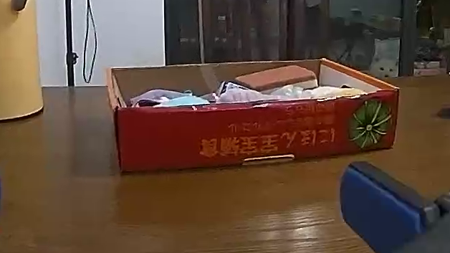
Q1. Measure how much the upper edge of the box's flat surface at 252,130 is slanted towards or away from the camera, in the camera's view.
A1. 19 deg towards

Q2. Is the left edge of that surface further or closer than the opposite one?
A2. closer

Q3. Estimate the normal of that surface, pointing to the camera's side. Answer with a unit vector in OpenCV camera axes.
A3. (0.17, 0.32, -0.93)

